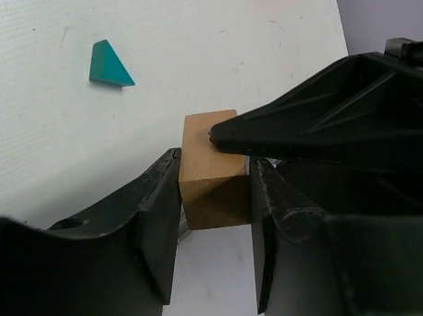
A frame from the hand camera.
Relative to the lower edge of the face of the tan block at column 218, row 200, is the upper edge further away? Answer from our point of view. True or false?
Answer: False.
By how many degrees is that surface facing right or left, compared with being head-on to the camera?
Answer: 3° right.
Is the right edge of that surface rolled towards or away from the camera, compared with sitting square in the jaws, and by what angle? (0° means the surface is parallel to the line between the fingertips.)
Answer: 4° away from the camera.
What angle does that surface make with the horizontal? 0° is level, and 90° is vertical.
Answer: 52°.
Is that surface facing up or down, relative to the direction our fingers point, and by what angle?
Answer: 20° up.
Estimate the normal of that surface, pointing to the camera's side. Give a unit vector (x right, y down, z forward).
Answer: x=0.02, y=0.61, z=-0.80
